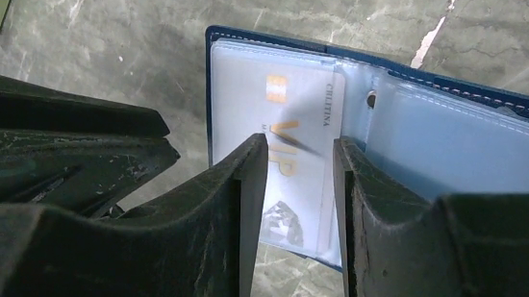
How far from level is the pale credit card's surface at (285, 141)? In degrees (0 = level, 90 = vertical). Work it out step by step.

Normal (right, down, forward): (-0.45, 0.43, -0.78)
Up: (-0.60, 0.39, -0.70)
Result: 10 degrees

